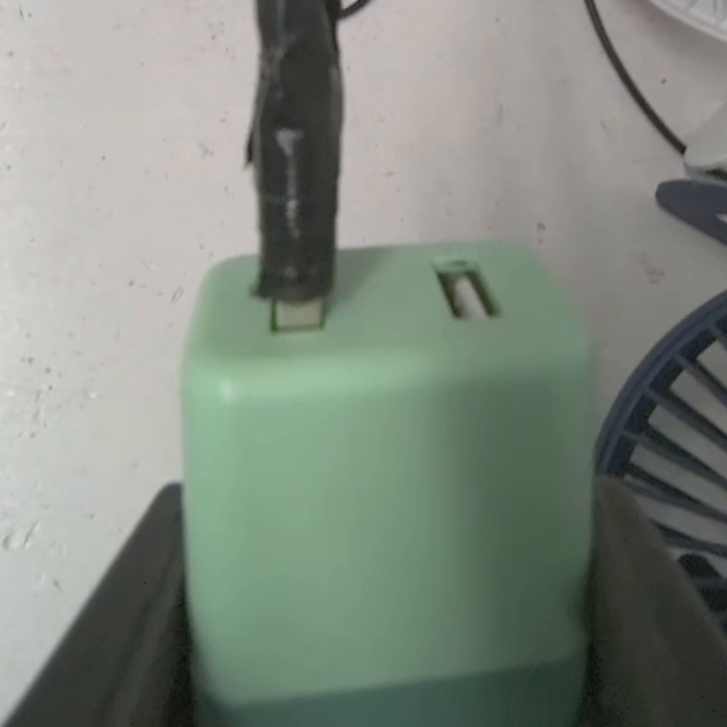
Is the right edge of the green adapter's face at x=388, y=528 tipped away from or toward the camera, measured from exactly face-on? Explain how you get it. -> Normal (right, down, forward): [0.13, 0.40, -0.91]
Result: away from the camera
